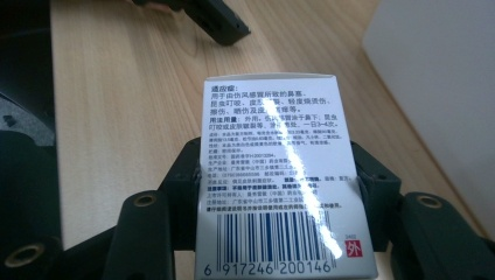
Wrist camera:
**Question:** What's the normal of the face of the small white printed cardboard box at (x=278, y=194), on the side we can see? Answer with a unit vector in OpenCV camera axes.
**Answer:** [-0.01, -0.39, -0.92]

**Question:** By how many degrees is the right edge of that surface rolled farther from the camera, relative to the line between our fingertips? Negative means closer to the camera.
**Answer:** -1

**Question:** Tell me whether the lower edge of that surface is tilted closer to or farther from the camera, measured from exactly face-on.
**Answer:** Closer.

